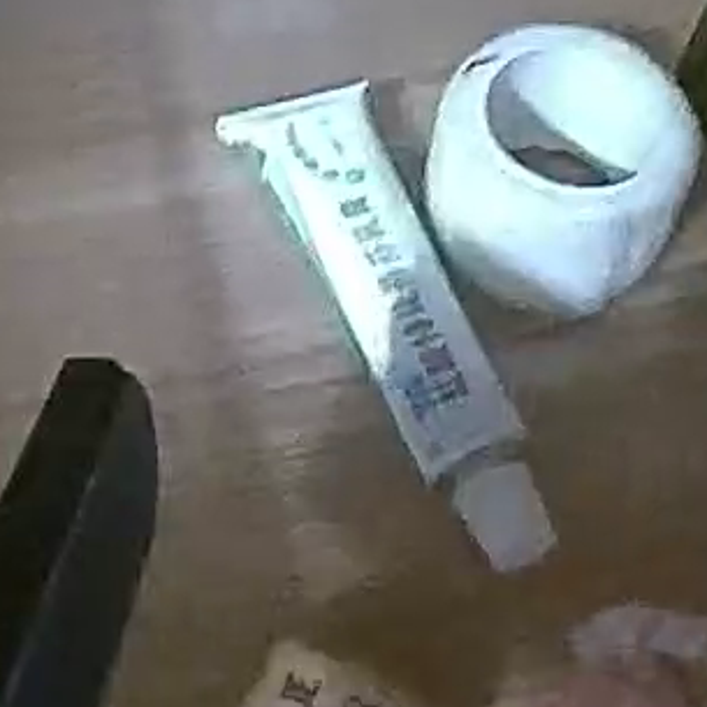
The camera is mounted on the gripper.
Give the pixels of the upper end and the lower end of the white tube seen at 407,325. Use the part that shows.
288,83 and 530,564
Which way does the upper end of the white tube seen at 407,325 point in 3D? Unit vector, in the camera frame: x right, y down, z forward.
[-0.37, -0.80, 0.47]
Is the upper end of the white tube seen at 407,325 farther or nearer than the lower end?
Farther.
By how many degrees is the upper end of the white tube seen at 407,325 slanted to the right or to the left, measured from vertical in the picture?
Left by 27°.
